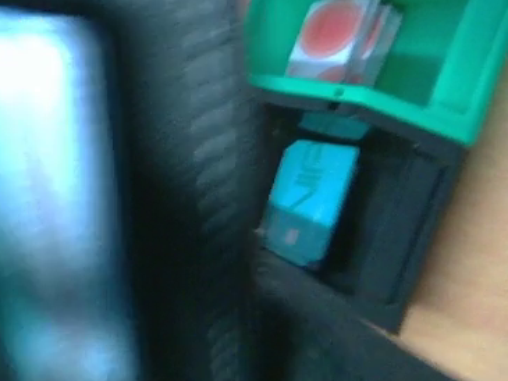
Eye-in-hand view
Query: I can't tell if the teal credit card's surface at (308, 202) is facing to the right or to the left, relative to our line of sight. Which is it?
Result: left
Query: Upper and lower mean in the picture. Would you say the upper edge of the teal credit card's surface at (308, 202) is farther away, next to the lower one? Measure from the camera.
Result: yes
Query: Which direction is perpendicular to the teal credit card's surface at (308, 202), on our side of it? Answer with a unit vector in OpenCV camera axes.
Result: x=-0.63, y=-0.32, z=-0.71
